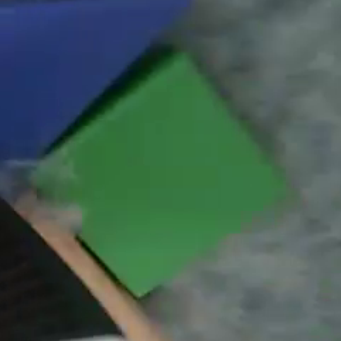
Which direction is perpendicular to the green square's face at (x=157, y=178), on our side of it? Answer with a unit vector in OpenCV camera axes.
[0.29, 0.45, -0.85]

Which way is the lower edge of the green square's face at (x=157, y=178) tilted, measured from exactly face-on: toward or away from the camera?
away

